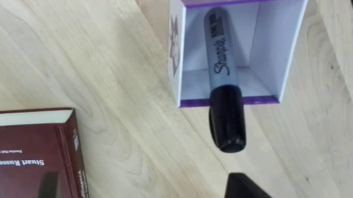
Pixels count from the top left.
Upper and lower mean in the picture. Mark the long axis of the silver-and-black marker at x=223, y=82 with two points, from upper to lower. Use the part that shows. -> x=215, y=7 and x=231, y=152
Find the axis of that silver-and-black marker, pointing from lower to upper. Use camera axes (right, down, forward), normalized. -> [-0.03, -0.78, 0.63]
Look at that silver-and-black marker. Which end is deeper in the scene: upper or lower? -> upper
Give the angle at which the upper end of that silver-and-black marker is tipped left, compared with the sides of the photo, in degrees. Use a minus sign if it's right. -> 6
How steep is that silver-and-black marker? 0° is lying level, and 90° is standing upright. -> 64°
